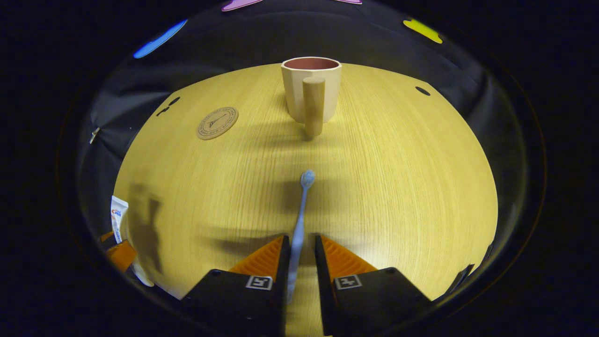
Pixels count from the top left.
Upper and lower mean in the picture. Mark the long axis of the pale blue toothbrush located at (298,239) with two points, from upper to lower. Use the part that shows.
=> (307,169) and (287,305)
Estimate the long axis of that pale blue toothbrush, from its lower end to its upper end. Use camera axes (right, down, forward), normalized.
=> x=0.12, y=-0.86, z=0.49
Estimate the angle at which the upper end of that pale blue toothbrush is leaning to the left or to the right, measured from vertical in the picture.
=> 8° right
